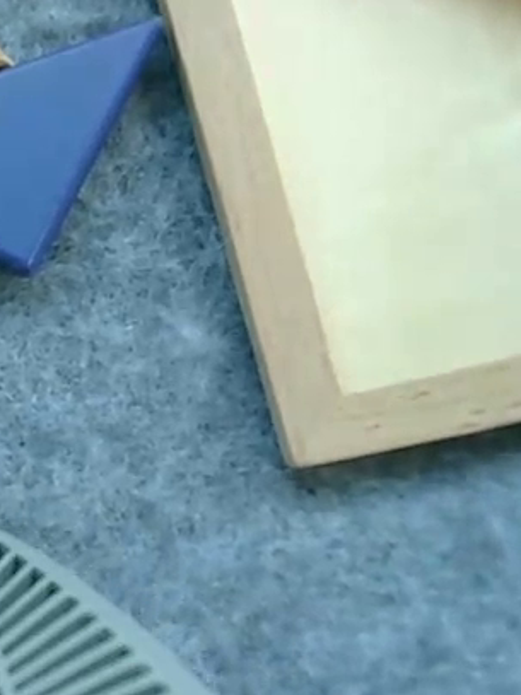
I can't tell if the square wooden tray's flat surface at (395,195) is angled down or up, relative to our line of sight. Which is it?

up

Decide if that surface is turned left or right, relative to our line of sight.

right

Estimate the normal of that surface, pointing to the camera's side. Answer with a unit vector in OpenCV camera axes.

(0.25, -0.13, -0.96)

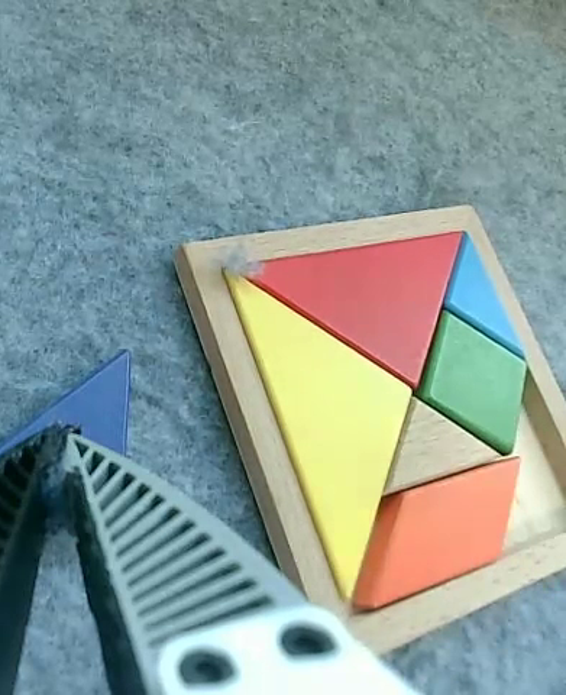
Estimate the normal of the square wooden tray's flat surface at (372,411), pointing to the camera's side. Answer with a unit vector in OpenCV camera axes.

(0.50, -0.30, -0.81)

